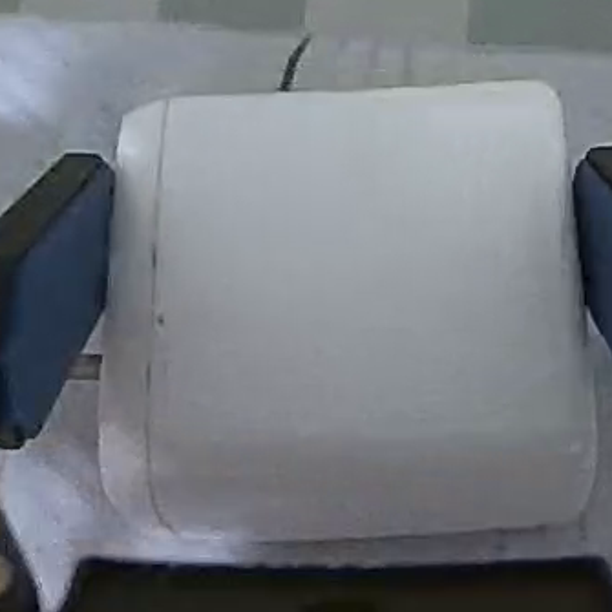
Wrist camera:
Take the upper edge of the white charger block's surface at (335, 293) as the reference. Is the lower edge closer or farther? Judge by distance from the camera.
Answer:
closer
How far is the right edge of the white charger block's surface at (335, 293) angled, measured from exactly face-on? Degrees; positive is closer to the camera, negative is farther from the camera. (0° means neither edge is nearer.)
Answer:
6
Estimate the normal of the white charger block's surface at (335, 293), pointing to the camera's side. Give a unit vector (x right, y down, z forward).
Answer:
x=-0.11, y=-0.18, z=-0.98
